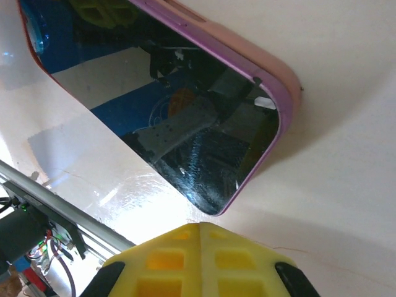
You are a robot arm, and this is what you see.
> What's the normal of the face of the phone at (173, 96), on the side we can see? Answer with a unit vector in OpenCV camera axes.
[-0.54, 0.47, -0.70]
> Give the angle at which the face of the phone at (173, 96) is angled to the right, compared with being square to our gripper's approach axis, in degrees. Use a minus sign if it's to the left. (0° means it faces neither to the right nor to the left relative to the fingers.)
-33
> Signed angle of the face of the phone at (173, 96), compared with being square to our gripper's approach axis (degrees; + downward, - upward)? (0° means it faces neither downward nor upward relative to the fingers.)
7
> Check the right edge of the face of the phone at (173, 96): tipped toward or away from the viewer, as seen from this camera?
toward the viewer
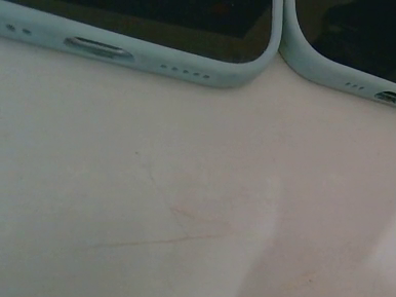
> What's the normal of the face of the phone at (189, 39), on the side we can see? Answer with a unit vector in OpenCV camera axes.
[0.24, -0.24, -0.94]
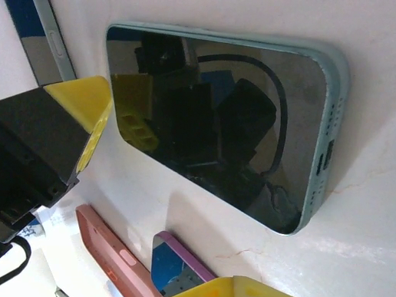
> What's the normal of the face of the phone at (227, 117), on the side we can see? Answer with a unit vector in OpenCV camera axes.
[-0.75, 0.24, -0.62]
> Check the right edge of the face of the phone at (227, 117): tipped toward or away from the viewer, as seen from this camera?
toward the viewer
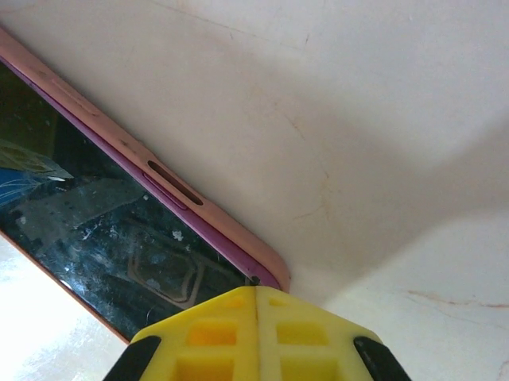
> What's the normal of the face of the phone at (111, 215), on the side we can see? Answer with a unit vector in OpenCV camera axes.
[-0.26, 0.30, -0.92]
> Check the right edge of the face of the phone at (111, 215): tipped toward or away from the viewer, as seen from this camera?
toward the viewer
